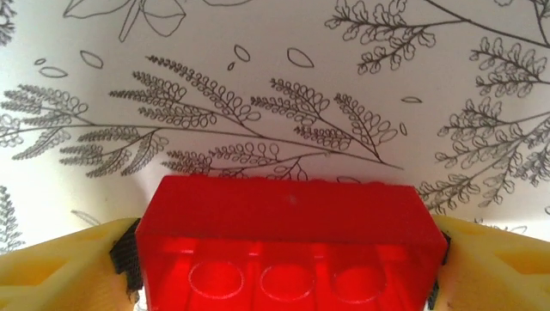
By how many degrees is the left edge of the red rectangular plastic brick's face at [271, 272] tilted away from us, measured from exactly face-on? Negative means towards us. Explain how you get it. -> Normal (right, down, forward): (0.00, 0.45, -0.89)
Result: 0
